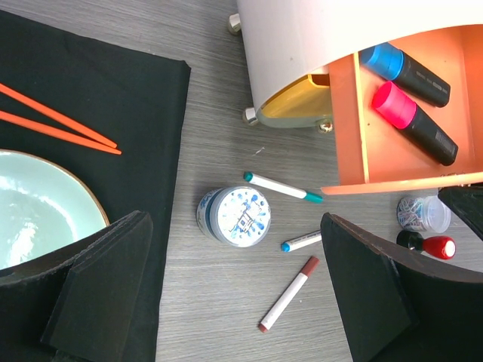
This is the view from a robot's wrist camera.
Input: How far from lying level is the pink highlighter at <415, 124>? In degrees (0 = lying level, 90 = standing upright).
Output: 1 degree
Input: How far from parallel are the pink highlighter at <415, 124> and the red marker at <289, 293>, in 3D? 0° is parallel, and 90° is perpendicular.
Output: 69 degrees
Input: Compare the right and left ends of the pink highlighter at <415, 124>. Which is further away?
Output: right
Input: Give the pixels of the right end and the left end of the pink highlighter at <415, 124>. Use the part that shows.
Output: <455, 161> and <377, 90>
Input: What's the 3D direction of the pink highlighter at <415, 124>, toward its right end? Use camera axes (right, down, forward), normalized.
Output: (0.81, 0.47, 0.36)
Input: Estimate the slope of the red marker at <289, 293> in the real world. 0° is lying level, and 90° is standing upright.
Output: 1 degree
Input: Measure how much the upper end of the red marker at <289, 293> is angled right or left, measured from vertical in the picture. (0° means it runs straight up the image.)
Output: 38 degrees right
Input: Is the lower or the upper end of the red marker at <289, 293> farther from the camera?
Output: upper
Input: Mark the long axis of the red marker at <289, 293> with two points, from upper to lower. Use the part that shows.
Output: <317, 258> and <260, 330>
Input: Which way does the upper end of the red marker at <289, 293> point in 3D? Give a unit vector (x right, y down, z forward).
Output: (0.66, -0.66, 0.35)
